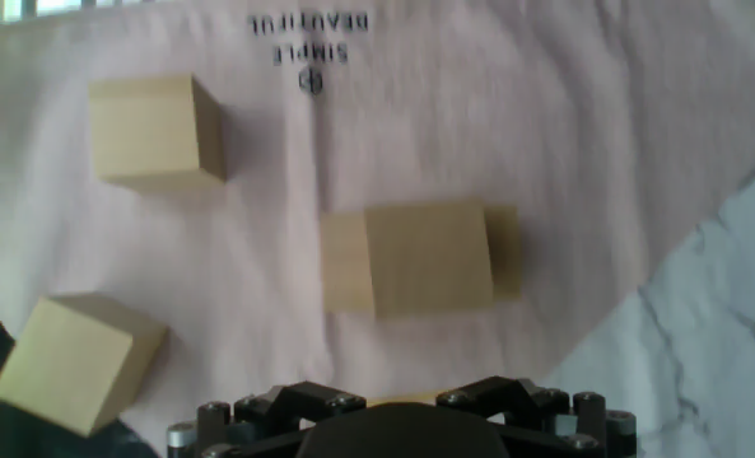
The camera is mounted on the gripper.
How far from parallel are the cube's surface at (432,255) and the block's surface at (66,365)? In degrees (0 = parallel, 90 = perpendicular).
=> 1 degree
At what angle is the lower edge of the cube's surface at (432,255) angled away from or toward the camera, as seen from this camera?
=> toward by 2 degrees
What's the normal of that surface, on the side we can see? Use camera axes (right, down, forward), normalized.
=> x=0.00, y=-0.07, z=-1.00
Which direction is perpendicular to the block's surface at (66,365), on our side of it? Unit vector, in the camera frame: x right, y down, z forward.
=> x=-0.02, y=-0.07, z=-1.00
